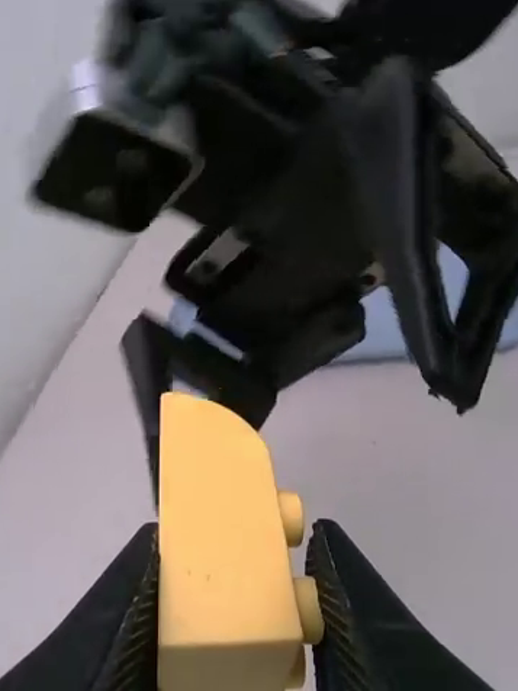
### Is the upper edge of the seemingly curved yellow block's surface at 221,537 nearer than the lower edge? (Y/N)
N

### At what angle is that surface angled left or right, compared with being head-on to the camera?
Right by 4 degrees

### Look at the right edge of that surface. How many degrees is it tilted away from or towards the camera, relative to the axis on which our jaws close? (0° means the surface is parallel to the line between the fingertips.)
Away by 5 degrees

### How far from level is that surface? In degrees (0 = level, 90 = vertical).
20 degrees

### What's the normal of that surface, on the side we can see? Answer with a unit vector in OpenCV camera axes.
(0.10, -0.82, -0.57)

